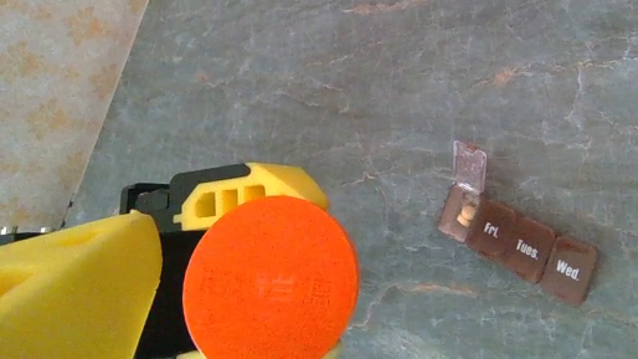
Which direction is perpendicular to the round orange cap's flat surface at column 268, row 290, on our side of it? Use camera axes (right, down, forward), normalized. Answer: x=-0.05, y=-0.19, z=-0.98
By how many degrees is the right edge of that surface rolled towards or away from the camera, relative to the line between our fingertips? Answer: 6° away
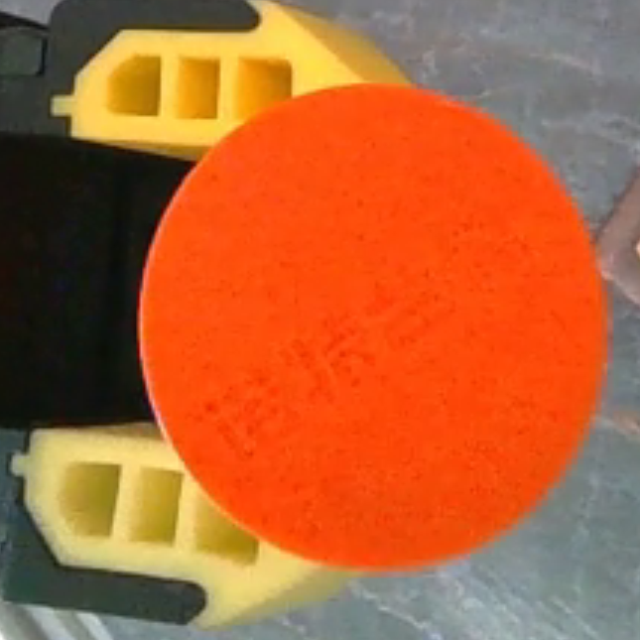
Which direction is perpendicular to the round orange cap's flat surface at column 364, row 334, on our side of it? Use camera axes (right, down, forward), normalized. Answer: x=0.03, y=-0.01, z=-1.00
